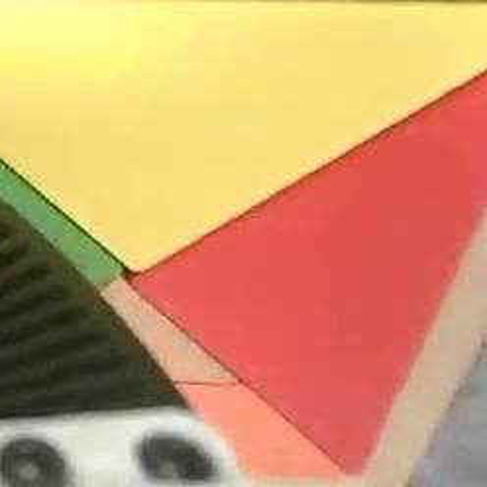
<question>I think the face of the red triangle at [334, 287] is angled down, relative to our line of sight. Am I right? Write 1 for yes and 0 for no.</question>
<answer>1</answer>
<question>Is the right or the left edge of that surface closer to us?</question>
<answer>The left edge</answer>
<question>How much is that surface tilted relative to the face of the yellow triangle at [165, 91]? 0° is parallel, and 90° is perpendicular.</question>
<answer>1 deg</answer>
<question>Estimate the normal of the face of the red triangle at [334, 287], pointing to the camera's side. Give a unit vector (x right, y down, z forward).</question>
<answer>(0.26, 0.70, -0.66)</answer>
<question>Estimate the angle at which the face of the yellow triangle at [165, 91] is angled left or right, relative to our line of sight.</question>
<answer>15 deg right</answer>
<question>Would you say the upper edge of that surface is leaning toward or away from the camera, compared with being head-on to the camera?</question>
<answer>Toward the camera</answer>
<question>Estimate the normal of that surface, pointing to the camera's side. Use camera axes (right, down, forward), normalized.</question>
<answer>(0.25, 0.69, -0.68)</answer>
